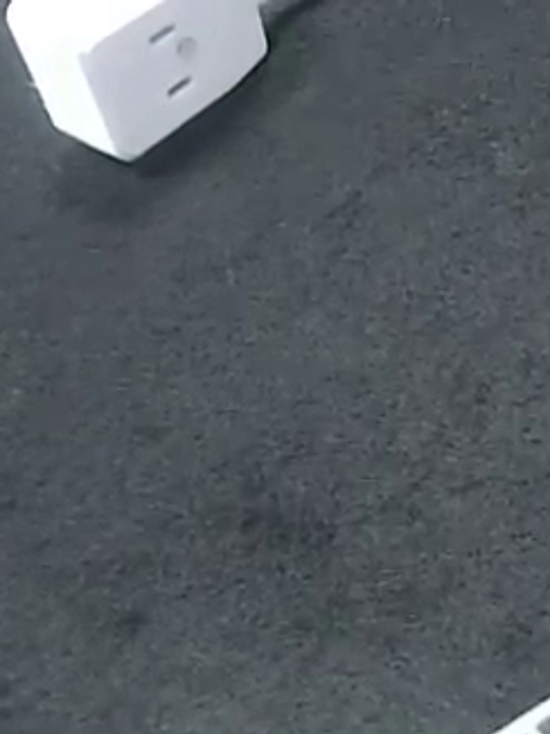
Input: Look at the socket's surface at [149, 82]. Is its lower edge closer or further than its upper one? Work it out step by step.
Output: Normal (right, down, forward): x=0.75, y=0.44, z=-0.49
Result: Further
